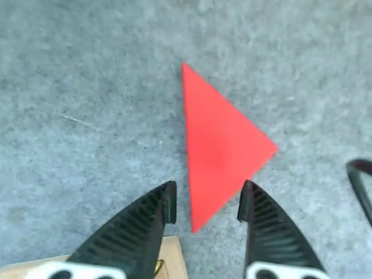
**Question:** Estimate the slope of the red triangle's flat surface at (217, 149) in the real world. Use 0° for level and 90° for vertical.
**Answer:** 1 deg

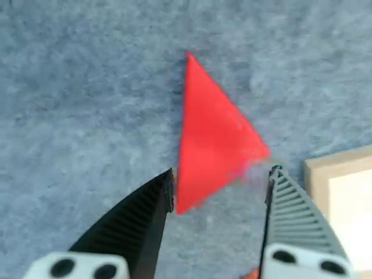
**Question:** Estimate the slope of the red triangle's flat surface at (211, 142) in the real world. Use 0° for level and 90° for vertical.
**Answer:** 3 deg

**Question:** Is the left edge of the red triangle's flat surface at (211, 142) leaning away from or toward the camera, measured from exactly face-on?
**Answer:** toward the camera

